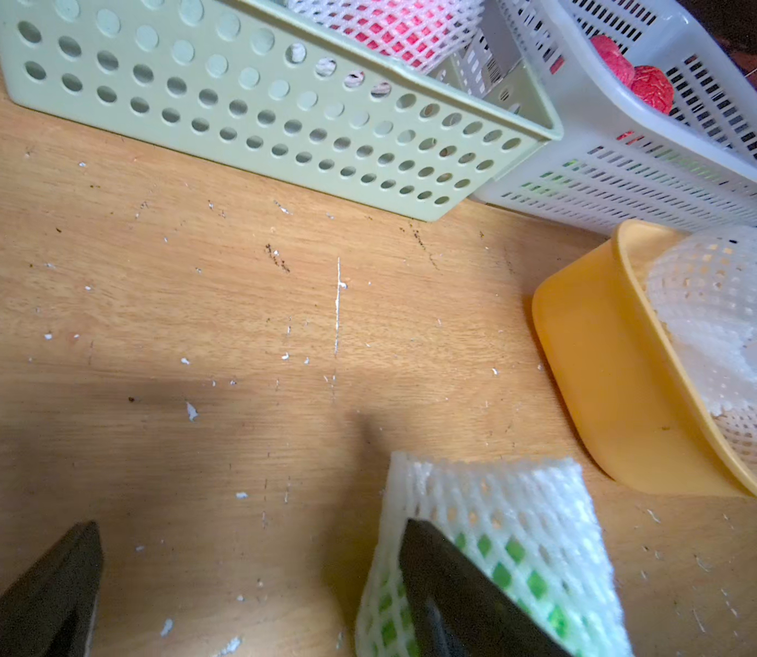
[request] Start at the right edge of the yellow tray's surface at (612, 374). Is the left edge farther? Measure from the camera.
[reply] Yes.
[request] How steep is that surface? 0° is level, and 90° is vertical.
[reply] 81°.
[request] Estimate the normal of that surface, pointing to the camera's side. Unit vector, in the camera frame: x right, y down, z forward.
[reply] (-0.83, 0.05, -0.56)
